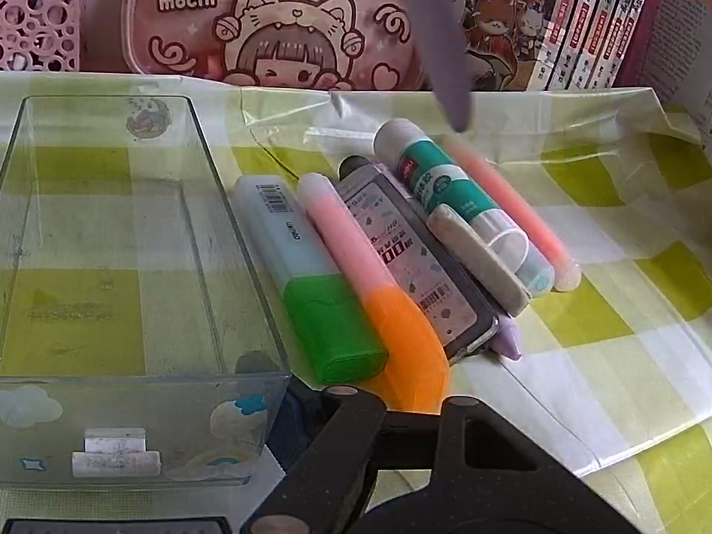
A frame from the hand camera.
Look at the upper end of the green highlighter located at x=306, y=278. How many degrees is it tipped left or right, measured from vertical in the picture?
Left by 28°
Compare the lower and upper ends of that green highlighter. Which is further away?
Upper
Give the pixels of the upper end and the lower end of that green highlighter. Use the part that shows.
x=248, y=174 and x=359, y=385
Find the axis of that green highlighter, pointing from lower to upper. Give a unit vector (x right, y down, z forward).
[-0.40, -0.60, 0.69]
